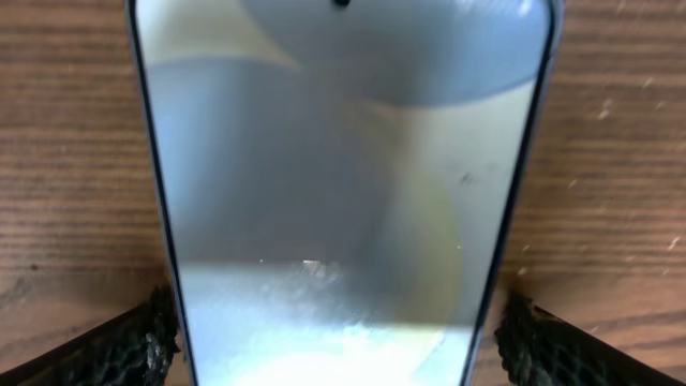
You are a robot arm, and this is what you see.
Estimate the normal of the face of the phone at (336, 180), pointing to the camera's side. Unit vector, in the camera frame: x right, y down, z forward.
(-0.01, 0.40, -0.92)
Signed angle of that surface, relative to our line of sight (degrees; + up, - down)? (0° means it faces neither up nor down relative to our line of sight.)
-21
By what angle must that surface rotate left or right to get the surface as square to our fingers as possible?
0 deg
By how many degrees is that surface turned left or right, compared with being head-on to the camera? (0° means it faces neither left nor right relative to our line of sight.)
left by 2 deg
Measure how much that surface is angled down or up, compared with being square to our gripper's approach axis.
up by 2 deg
